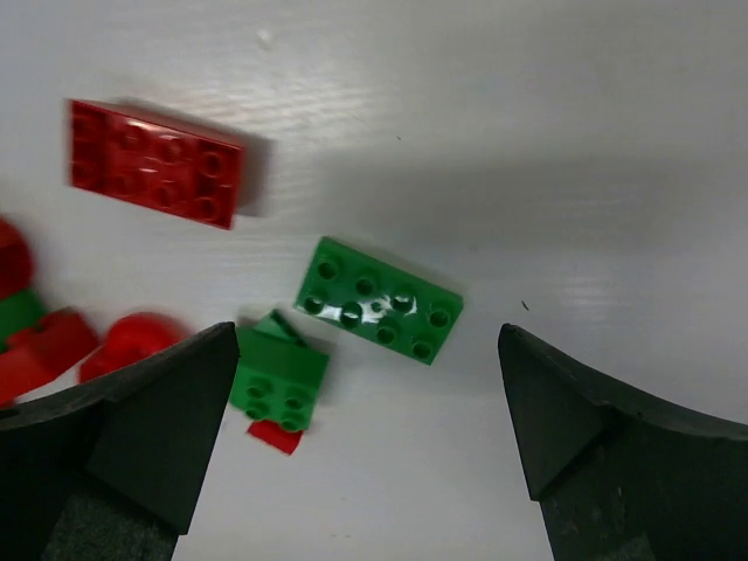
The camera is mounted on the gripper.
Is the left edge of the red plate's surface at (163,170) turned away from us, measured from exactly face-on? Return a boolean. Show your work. Normal (right, down, forward): (-0.11, 0.39, -0.91)
Result: True
